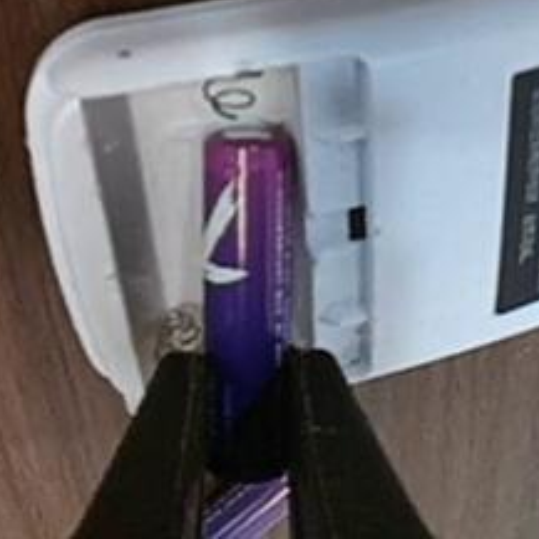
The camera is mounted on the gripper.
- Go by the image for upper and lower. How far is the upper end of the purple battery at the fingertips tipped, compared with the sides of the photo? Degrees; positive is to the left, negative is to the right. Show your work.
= Ends: upper (248, 127); lower (245, 480)
Result: -1
